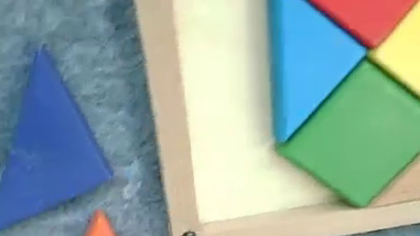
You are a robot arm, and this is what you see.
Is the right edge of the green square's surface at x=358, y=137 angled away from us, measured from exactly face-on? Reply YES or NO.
YES
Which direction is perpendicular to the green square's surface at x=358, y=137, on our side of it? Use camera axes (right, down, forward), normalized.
[0.24, 0.28, -0.93]
